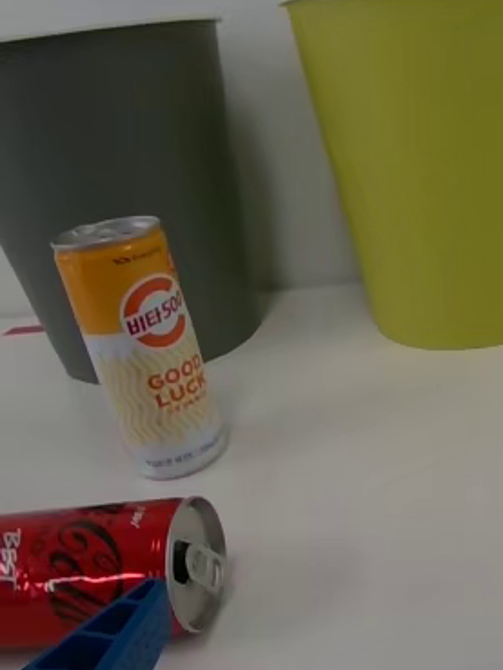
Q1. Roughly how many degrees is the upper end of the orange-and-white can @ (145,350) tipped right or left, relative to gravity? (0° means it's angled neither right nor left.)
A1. 0 deg.

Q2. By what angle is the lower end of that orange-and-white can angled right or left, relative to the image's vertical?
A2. 19 deg right.

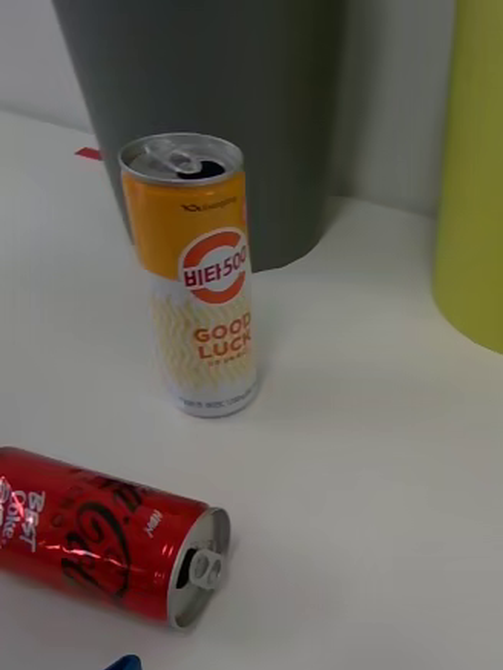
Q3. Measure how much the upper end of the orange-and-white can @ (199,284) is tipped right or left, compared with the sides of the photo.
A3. 10 deg left.

